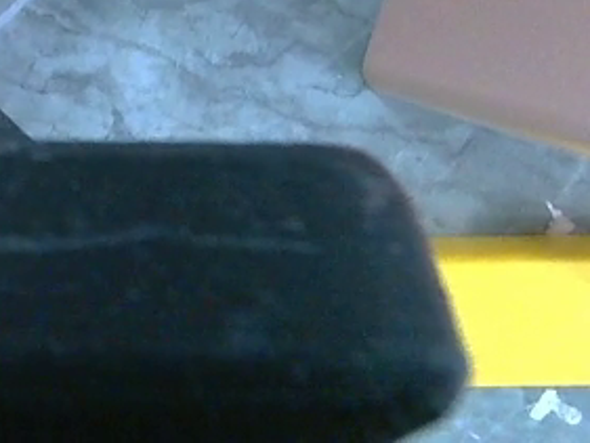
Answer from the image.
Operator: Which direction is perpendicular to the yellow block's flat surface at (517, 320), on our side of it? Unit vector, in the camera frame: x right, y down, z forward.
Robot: x=0.39, y=0.29, z=-0.87
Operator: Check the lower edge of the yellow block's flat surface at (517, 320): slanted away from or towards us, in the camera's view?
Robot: away from us
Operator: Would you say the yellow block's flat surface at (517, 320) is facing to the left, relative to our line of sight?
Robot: no
